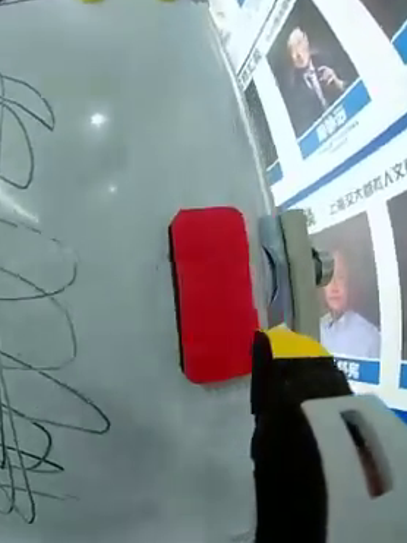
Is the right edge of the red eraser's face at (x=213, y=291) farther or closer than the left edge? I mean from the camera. farther
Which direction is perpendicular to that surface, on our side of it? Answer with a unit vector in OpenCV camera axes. x=0.27, y=-0.11, z=-0.96
